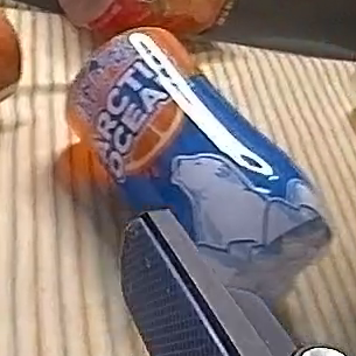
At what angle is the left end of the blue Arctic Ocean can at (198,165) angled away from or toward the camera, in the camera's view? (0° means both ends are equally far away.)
31 deg away
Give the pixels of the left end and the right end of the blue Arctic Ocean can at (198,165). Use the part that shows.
(88,59) and (304,272)
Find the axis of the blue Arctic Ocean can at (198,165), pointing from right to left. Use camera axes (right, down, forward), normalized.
x=-0.61, y=-0.62, z=0.50
